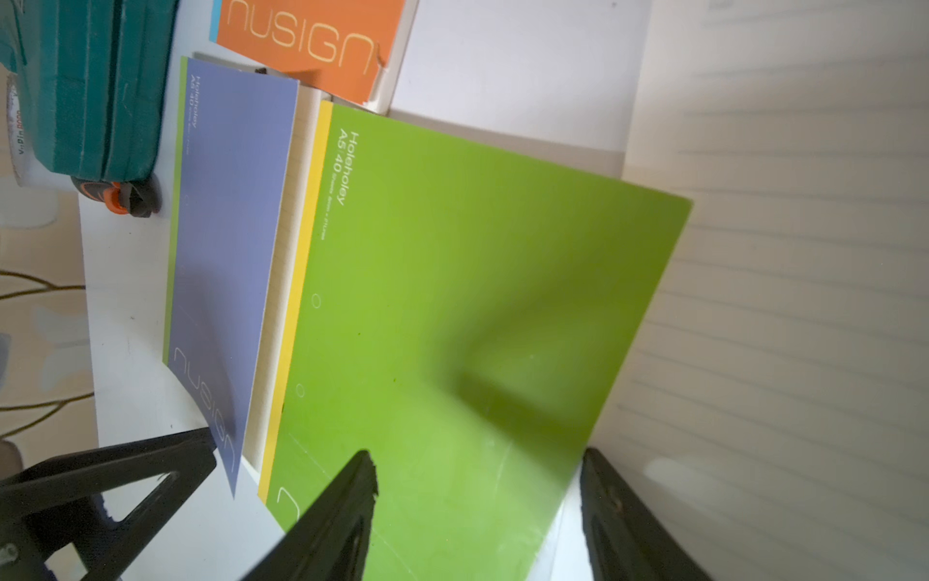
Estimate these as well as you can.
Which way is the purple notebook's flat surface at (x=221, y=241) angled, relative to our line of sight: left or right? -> Left.
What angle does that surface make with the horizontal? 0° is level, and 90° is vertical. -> 4°.
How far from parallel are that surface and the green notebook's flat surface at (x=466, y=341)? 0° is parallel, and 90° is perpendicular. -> 5°.
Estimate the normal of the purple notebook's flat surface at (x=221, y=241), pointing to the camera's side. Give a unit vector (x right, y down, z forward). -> x=-0.53, y=0.06, z=-0.85
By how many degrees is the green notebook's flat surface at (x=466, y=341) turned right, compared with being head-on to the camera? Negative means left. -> -29
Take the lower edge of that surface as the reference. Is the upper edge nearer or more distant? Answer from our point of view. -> Nearer.
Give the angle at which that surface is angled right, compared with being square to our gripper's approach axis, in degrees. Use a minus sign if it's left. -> -29
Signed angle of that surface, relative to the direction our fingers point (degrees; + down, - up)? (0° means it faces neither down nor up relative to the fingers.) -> -20
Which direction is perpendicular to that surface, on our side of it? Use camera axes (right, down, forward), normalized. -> x=-0.47, y=0.10, z=-0.88
